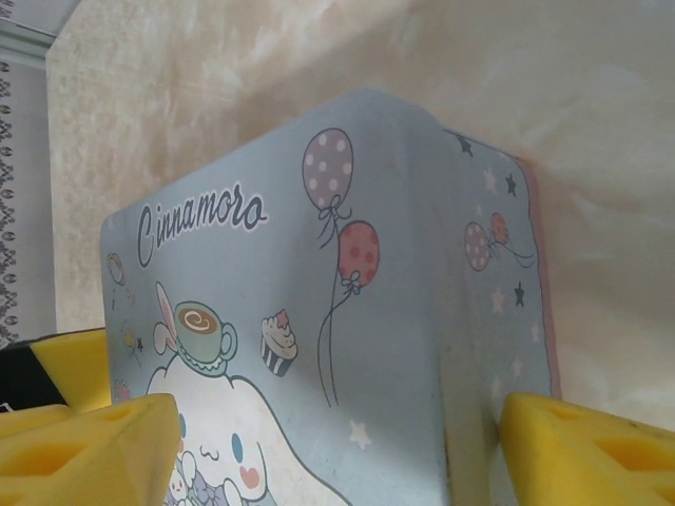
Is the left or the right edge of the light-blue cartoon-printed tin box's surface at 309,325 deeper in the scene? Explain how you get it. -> Normal (right, down, forward): [-0.68, 0.02, -0.73]
Result: left
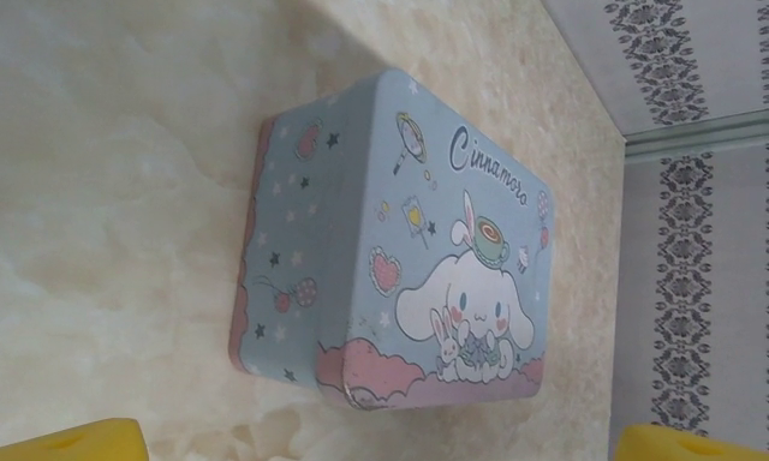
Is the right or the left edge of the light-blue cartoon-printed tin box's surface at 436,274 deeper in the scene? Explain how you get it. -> Normal (right, down, forward): [0.76, -0.05, -0.64]
Result: right
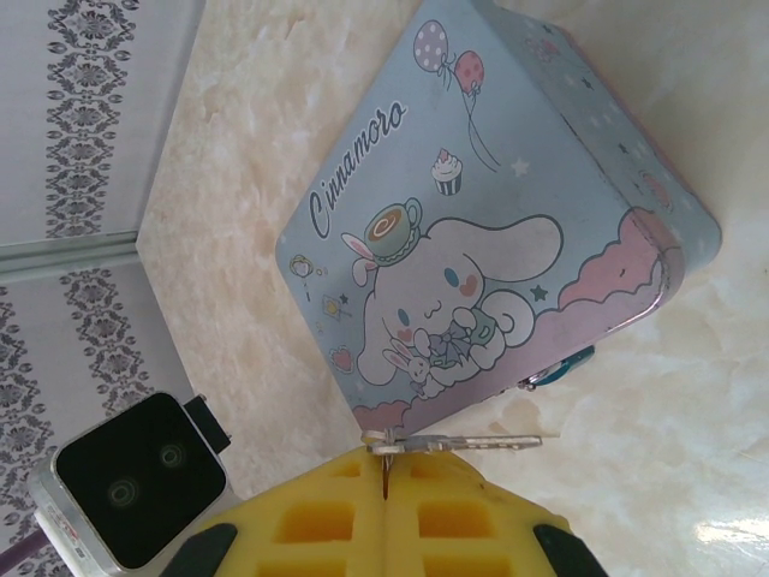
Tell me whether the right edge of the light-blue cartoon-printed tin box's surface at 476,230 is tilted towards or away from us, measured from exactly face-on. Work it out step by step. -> Normal (right, down, forward): [-0.71, 0.22, -0.66]
Result: towards
